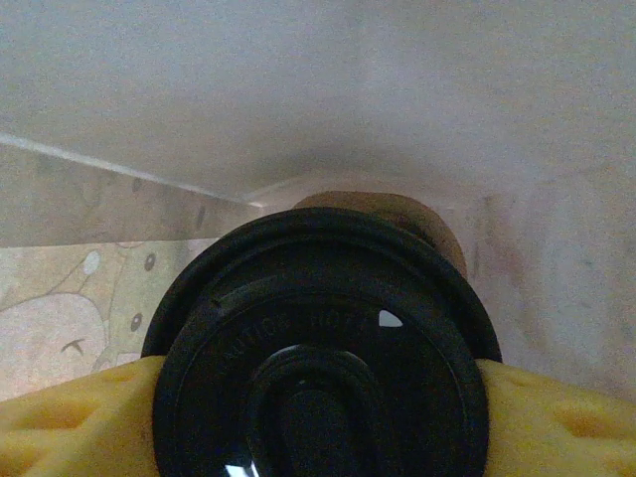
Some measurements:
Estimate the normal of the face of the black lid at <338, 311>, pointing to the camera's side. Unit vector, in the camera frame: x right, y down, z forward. [-0.02, 0.02, -1.00]
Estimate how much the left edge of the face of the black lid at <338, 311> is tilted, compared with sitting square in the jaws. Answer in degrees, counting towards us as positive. -1
